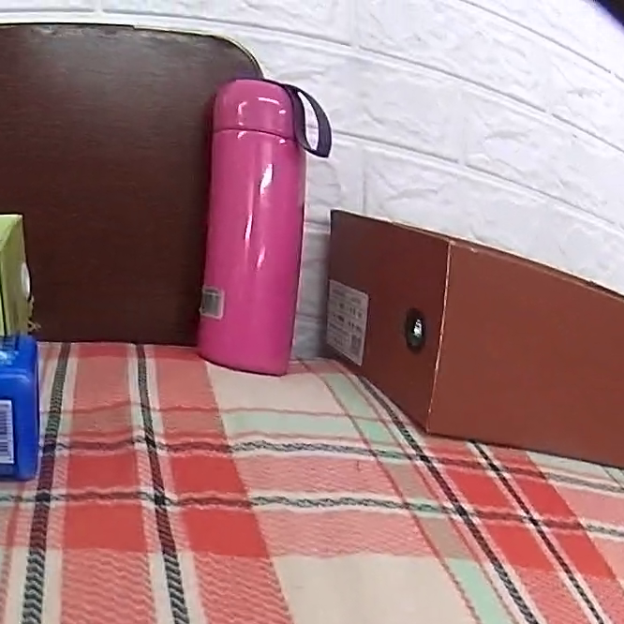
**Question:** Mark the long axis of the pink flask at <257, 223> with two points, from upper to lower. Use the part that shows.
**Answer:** <270, 80> and <233, 367>

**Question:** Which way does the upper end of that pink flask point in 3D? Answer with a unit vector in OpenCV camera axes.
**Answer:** [0.23, -0.97, 0.03]

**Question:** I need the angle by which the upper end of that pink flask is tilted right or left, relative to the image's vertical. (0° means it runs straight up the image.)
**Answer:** right by 7 degrees

